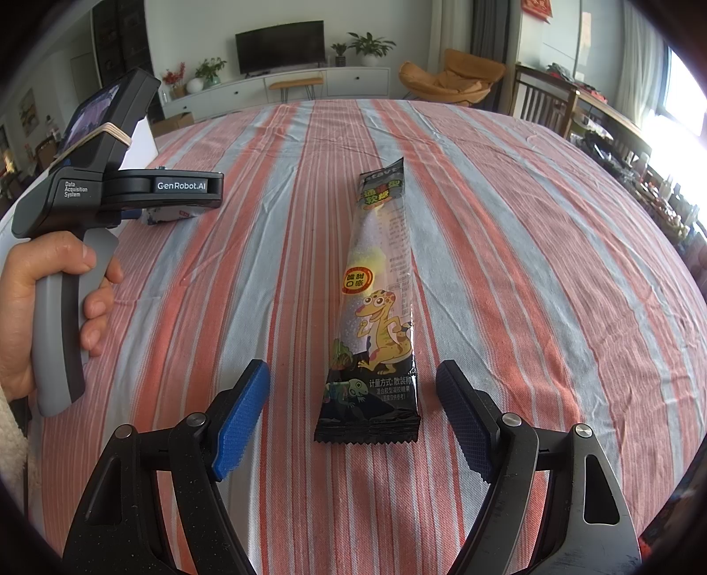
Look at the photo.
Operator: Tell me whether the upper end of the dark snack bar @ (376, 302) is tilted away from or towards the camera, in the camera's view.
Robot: away
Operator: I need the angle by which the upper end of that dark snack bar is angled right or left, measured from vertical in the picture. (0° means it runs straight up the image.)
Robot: right by 2°
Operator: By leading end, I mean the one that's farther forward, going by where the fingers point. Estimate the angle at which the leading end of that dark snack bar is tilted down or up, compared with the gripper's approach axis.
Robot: up by 37°
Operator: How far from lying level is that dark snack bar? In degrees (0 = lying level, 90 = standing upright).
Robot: 0°
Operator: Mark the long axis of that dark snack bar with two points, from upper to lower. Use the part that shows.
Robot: (380, 157) and (368, 446)
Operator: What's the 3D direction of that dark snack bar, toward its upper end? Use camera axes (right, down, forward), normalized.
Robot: (0.08, -0.77, 0.63)
